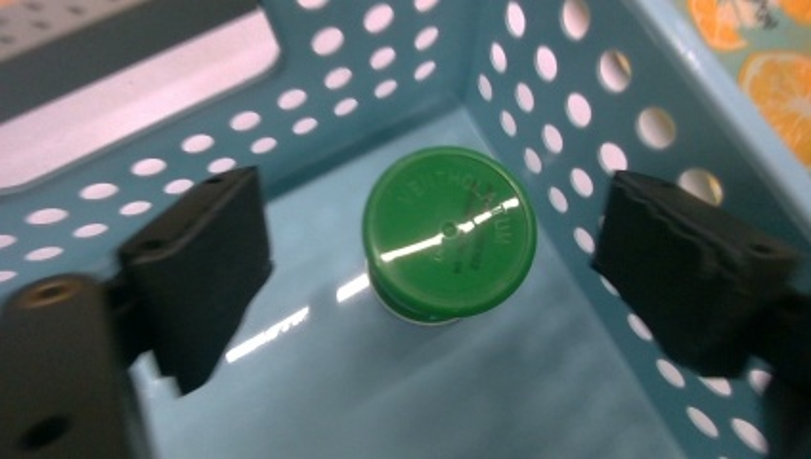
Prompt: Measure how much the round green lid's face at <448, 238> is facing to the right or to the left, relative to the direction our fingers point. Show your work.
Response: Normal (right, down, forward): x=0.05, y=-0.26, z=-0.97
Fingers: x=0.00, y=-0.30, z=0.95
Result: Right by 4 deg.

